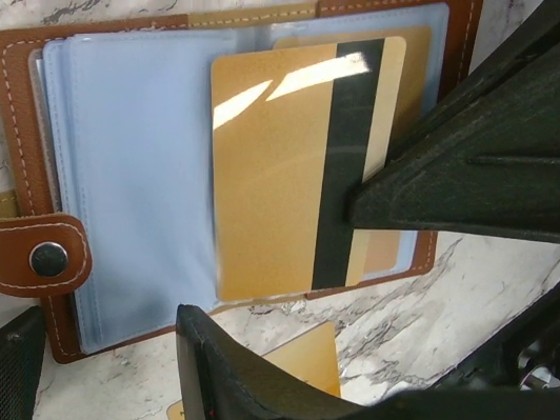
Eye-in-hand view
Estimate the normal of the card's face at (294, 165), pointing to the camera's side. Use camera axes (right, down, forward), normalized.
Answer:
[0.40, 0.34, -0.85]
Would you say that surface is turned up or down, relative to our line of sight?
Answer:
down
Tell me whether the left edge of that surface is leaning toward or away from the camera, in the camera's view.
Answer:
toward
